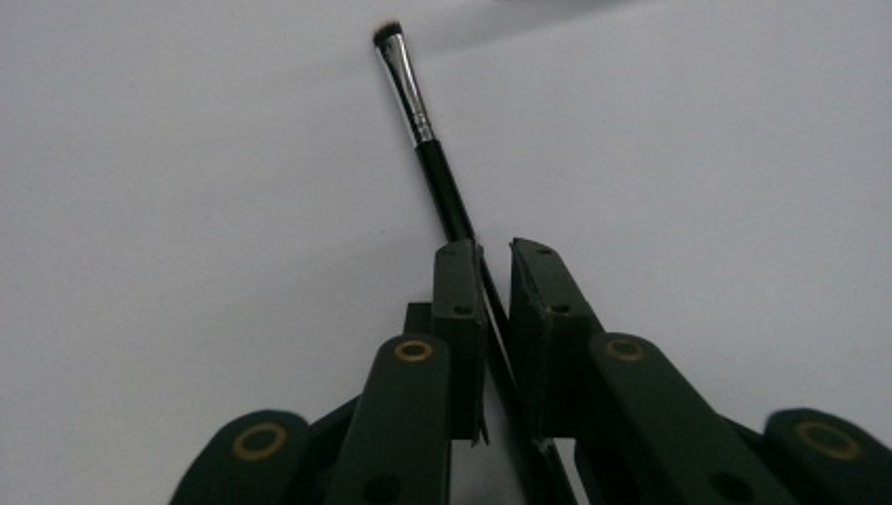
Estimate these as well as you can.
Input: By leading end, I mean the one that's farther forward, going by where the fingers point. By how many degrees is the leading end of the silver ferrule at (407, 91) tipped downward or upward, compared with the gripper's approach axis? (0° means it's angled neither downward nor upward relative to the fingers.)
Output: 49 degrees upward.
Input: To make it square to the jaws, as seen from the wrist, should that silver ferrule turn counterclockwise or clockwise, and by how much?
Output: Turn it 22 degrees clockwise.
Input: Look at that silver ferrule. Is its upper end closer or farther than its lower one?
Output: Farther.
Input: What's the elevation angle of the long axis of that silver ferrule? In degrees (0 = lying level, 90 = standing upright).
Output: 1 degree.
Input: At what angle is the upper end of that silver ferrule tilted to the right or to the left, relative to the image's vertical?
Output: 20 degrees to the left.
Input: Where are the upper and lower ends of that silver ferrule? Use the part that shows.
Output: (387, 37) and (425, 142)
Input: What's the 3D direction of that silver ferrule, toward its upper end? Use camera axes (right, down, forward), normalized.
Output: (-0.30, -0.88, 0.38)
